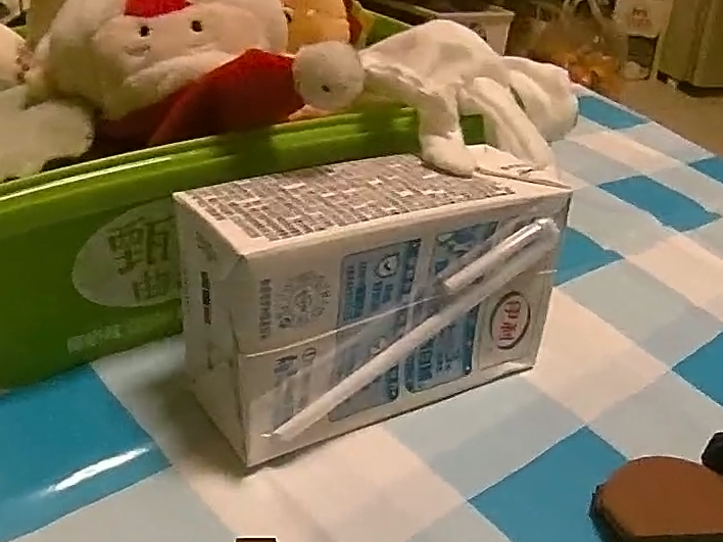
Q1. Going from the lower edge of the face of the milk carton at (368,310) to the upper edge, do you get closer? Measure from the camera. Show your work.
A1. Normal (right, down, forward): x=0.58, y=0.43, z=-0.69
Result: Yes.

